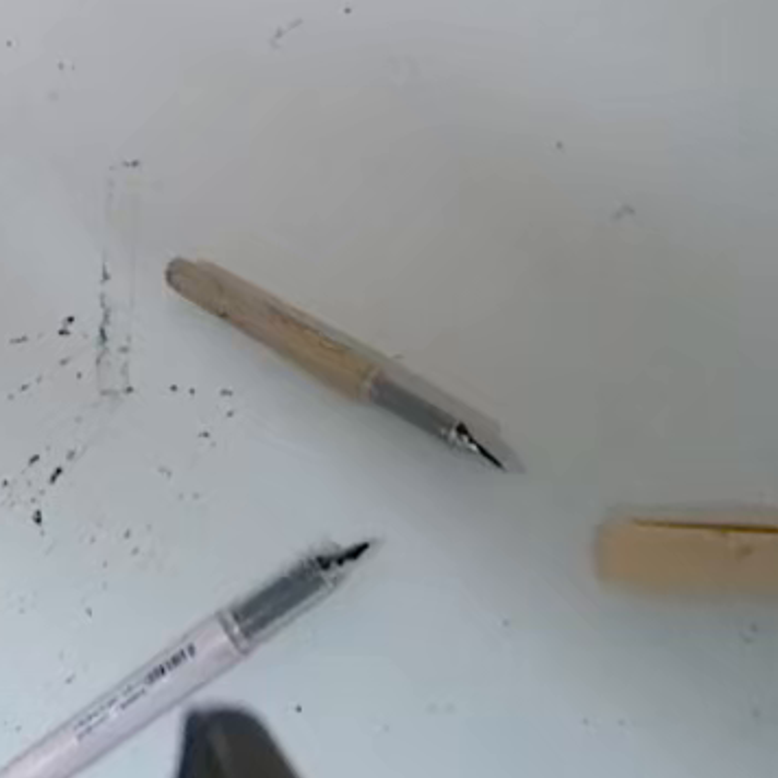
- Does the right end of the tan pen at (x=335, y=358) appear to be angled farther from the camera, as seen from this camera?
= Nope.
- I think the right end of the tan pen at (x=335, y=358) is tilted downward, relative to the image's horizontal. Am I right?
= Yep.
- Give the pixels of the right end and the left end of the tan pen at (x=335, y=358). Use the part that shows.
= (x=517, y=460) and (x=168, y=265)
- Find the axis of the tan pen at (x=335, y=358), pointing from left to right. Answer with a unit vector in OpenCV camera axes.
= [0.77, 0.39, -0.51]
